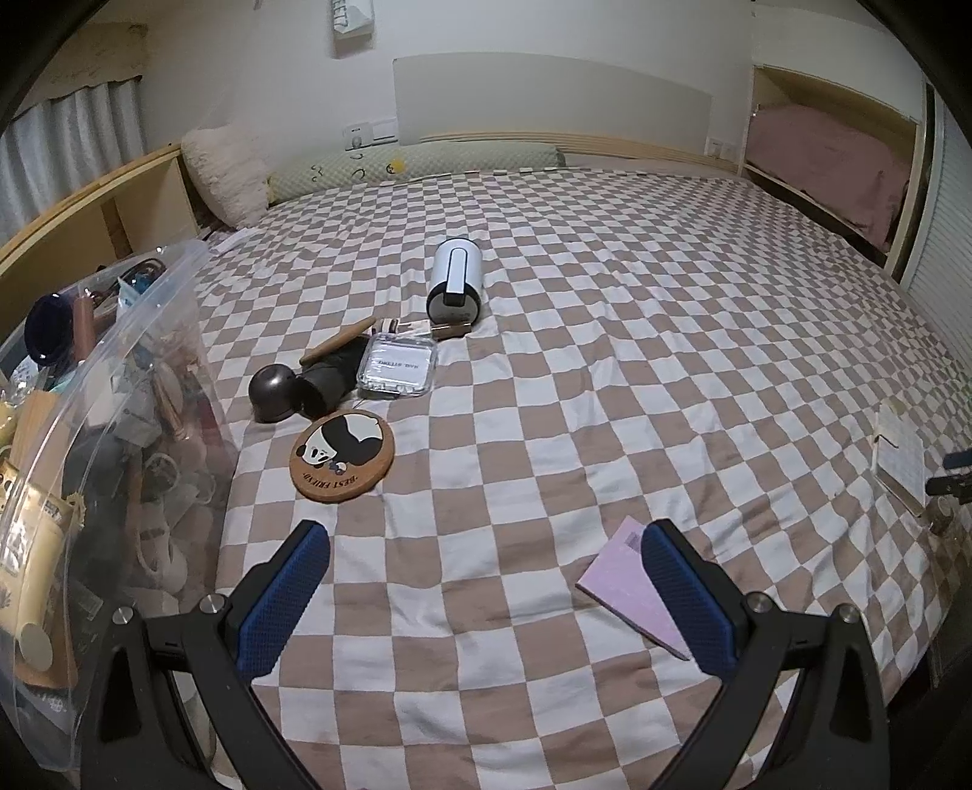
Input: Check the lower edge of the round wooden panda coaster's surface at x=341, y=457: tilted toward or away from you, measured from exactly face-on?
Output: Toward me
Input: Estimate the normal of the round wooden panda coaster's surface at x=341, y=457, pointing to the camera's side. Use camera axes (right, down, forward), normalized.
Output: (-0.05, -0.73, -0.68)
